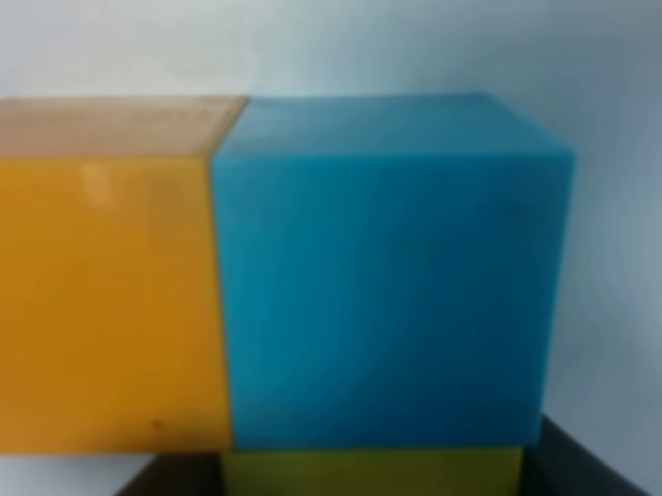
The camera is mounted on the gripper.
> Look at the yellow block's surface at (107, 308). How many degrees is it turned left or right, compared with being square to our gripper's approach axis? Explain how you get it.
Normal (right, down, forward): (0.02, 0.39, -0.92)
Fingers: (-0.01, -0.38, 0.93)
Result: Right by 1 degree
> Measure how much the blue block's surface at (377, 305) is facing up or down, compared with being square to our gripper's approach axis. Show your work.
Normal (right, down, forward): (0.06, 0.38, -0.92)
Fingers: (-0.01, -0.38, 0.93)
Result: Down by 1 degree
